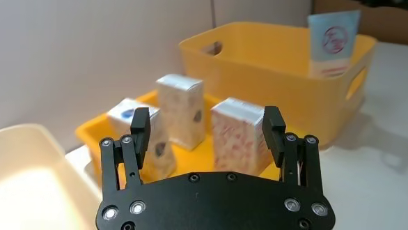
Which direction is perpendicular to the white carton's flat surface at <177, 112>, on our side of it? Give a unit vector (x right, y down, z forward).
(-0.58, 0.43, -0.69)
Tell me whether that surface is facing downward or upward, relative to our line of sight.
Down.
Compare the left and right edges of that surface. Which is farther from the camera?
Left.
